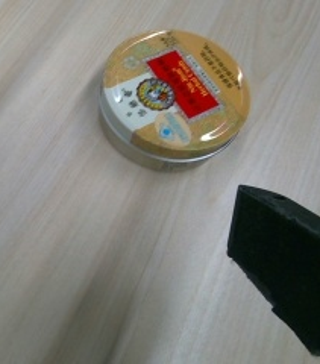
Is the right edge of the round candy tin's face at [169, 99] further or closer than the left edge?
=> Further
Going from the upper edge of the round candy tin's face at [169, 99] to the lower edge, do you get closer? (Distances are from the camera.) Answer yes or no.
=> Yes
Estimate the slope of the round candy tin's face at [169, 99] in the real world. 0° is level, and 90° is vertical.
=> 1°
